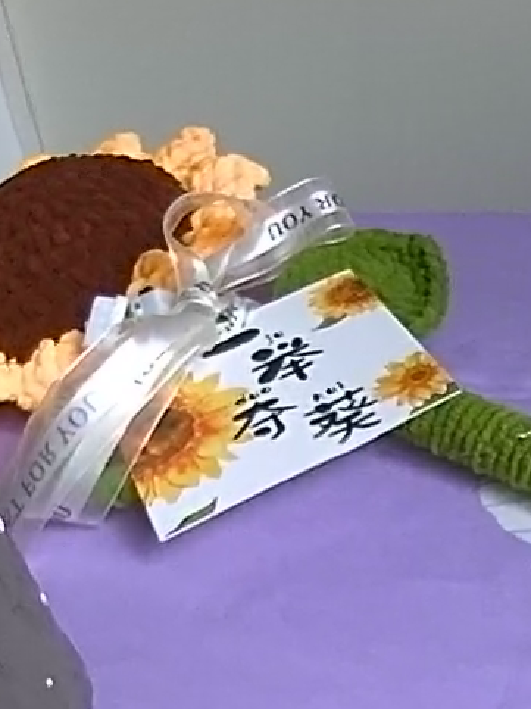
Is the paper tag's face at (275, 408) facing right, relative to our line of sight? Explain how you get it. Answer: Normal (right, down, forward): [-0.24, -0.74, -0.63]
Result: Nope
